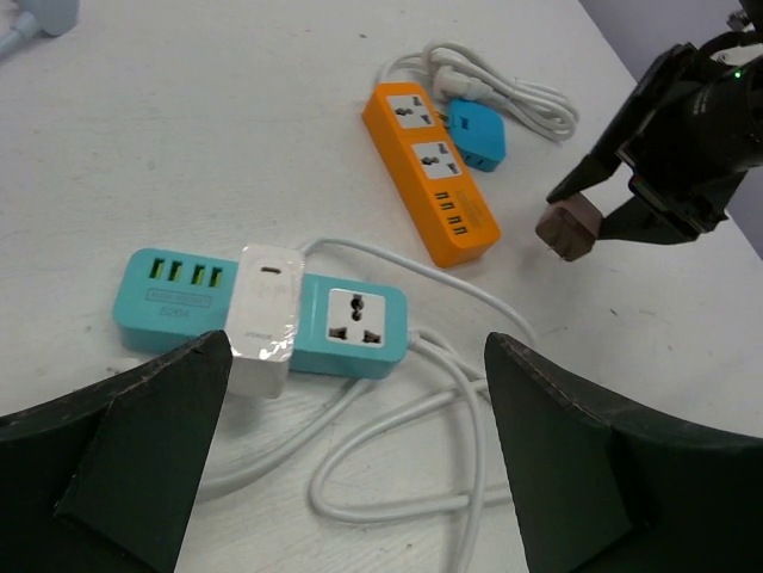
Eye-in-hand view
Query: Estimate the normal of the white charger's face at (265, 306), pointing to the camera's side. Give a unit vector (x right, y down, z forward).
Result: [0.26, -0.48, -0.84]
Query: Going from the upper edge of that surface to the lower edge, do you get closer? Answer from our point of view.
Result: yes
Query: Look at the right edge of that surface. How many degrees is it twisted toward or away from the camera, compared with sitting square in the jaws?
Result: away from the camera by 15 degrees
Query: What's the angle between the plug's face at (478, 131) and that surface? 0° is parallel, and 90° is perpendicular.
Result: 6 degrees
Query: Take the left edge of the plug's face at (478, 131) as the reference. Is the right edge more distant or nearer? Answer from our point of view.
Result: more distant
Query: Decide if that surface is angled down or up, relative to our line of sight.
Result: up
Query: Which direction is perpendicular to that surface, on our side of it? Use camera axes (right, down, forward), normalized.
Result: [0.34, -0.42, -0.84]
